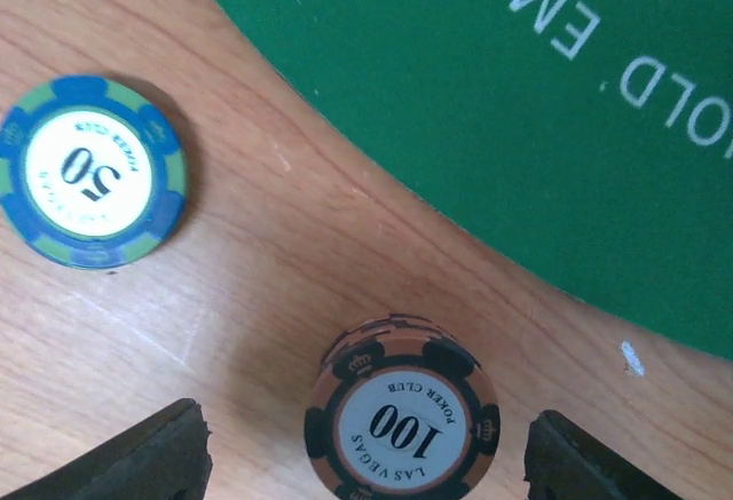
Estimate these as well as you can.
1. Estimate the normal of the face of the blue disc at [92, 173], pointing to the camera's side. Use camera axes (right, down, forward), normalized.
x=0.03, y=0.09, z=-1.00
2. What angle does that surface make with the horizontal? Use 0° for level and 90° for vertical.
2 deg.
